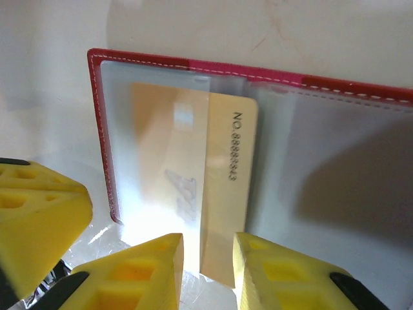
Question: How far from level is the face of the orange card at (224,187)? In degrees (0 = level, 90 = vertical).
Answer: 3 deg.

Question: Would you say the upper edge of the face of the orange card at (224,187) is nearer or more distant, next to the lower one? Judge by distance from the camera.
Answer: Nearer.

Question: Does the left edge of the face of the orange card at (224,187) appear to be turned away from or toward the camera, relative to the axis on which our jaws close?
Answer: Away from the camera.

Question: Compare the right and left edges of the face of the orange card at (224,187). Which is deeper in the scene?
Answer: The left edge.

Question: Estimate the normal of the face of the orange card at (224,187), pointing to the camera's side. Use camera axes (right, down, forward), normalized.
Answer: x=-0.53, y=0.35, z=-0.77

